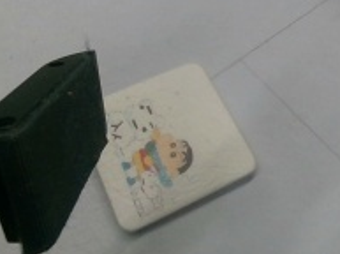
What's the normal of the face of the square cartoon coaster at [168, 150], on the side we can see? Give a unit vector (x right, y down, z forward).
[-0.07, -0.42, -0.91]
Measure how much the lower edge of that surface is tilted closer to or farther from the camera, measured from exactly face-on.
Closer by 21°
